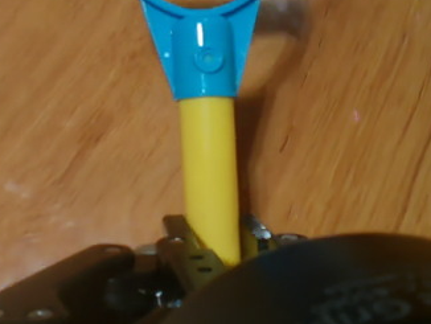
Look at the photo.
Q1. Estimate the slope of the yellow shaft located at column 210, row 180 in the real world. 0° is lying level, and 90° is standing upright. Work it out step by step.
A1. Ends: upper column 204, row 97; lower column 217, row 266
Axis, lower to upper (right, down, forward): (-0.07, -1.00, -0.02)
Up: (0.06, -0.25, -0.97)
Result: 15°

